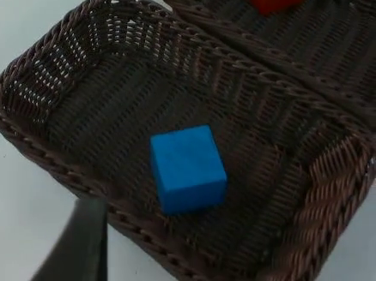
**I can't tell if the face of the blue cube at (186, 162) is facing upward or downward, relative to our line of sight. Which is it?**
up

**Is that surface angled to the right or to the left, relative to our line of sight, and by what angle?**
6 deg right

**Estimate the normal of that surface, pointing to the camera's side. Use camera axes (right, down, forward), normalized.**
(0.09, -0.47, -0.88)

